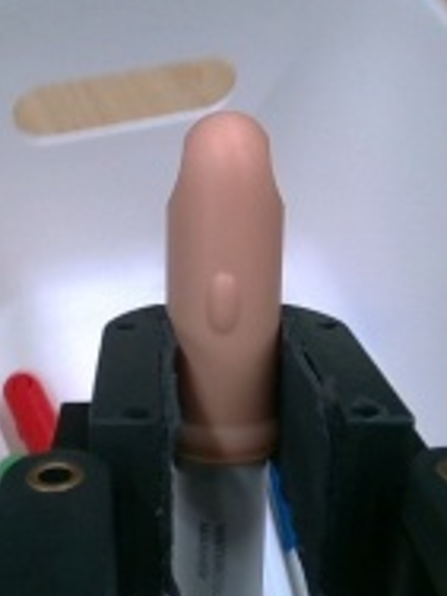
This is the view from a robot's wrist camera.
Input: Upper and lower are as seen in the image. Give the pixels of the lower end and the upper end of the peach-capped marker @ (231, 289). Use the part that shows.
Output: (227, 462) and (235, 112)
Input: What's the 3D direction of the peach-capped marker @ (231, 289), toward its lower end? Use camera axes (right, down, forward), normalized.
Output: [-0.02, 1.00, 0.00]
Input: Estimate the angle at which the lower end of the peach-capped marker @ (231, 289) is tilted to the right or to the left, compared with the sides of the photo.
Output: 1° to the left
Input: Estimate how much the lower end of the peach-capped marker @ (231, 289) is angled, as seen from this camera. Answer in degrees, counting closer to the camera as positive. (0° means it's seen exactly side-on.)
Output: 1
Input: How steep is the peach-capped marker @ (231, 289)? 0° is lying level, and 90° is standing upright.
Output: 33°
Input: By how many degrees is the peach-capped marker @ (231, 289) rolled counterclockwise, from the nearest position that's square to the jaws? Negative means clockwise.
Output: -1
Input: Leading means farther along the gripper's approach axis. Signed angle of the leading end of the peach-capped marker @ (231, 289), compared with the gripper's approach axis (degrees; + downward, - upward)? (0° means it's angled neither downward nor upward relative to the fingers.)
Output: -74
